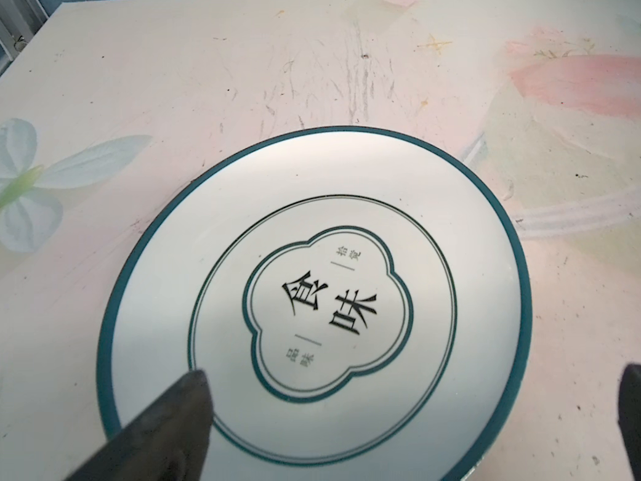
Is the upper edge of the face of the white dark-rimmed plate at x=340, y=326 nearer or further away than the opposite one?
further away
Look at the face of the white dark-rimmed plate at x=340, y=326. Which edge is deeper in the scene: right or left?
the left edge
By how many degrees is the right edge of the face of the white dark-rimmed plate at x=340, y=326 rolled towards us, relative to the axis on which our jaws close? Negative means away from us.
0
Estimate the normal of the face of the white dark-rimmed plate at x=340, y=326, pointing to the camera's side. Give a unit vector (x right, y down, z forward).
[-0.16, -0.55, -0.82]
